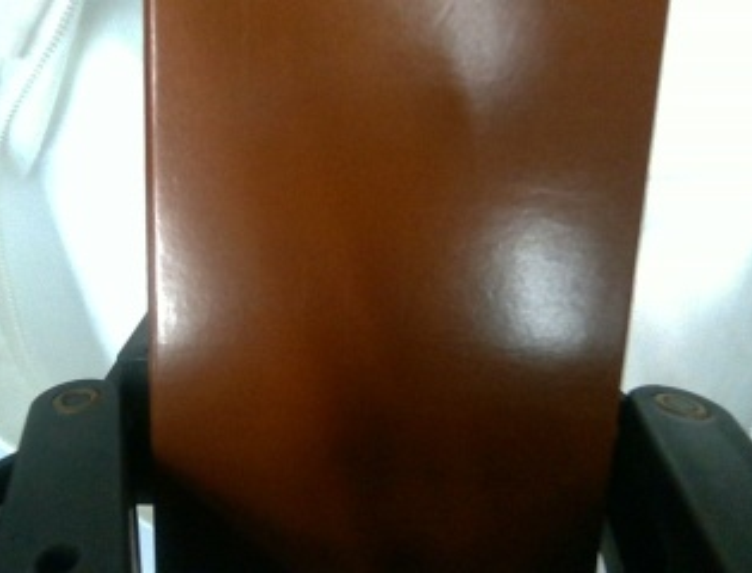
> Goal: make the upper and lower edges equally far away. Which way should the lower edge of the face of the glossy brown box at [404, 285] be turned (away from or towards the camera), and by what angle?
Turn it towards the camera by 9 degrees
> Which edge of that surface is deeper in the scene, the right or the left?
Right
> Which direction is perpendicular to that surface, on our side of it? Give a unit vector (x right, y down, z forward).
[0.12, 0.15, -0.98]
